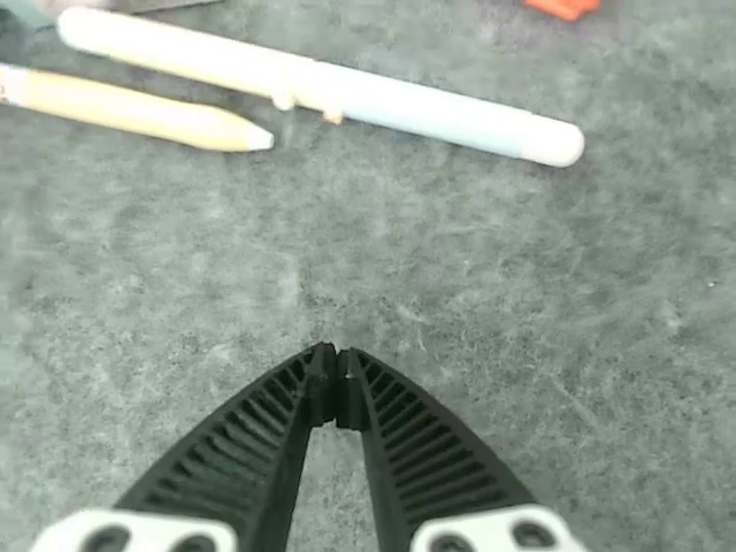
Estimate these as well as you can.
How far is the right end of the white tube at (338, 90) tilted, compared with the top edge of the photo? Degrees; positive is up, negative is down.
-14
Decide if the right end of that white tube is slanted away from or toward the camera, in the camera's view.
Toward.
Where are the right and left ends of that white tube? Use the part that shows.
(582, 151) and (58, 20)
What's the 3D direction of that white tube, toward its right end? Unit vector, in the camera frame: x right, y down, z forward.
(0.96, 0.27, -0.10)
